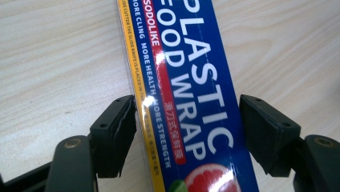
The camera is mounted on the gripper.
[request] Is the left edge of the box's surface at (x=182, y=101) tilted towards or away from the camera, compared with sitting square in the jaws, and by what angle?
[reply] Towards the camera by 7°.
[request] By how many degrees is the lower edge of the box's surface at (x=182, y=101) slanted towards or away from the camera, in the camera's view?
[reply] Towards the camera by 9°.
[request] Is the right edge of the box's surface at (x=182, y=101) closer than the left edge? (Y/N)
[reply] N
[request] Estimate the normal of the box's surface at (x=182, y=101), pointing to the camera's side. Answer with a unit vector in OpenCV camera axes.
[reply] (0.12, -0.18, -0.98)
